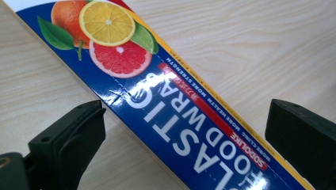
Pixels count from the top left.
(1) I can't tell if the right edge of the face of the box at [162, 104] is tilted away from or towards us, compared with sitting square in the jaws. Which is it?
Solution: away
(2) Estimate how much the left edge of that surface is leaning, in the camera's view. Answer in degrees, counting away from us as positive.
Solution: -12
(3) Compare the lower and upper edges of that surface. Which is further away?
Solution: upper
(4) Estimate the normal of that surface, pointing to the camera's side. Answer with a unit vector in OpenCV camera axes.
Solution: [0.23, -0.29, -0.93]
